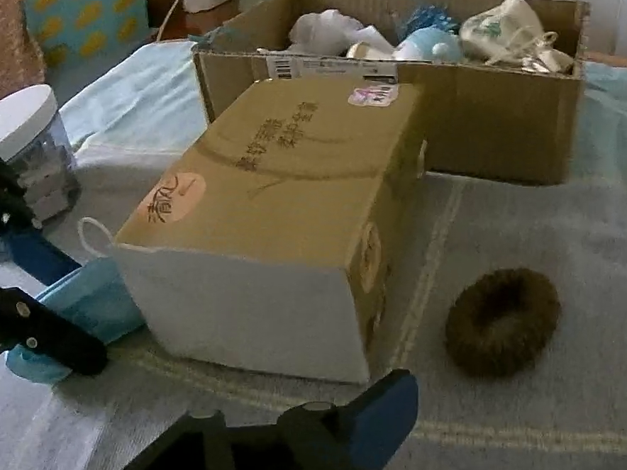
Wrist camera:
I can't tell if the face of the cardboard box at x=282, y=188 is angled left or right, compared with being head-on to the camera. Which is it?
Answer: Left.
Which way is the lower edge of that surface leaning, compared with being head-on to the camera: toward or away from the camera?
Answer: Toward the camera.
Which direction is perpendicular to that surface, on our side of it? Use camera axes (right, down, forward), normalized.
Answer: x=-0.15, y=-0.75, z=-0.64
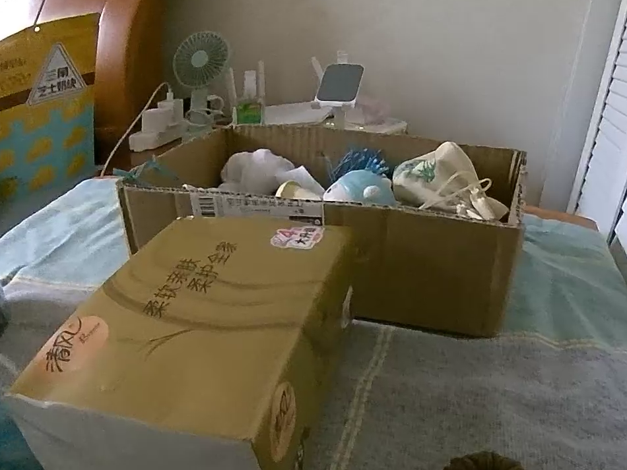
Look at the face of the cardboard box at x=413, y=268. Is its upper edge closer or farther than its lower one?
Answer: Closer.
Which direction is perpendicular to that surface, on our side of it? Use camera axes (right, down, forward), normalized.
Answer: x=-0.35, y=0.42, z=-0.84
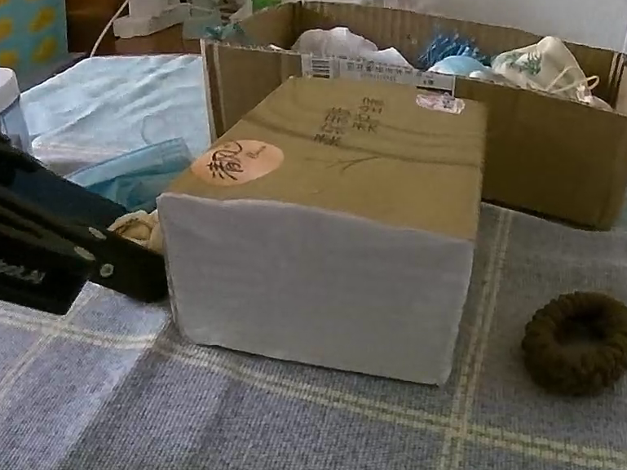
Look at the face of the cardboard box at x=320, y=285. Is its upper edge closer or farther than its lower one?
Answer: Closer.
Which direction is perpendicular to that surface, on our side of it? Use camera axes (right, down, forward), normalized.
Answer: x=-0.26, y=0.45, z=-0.85
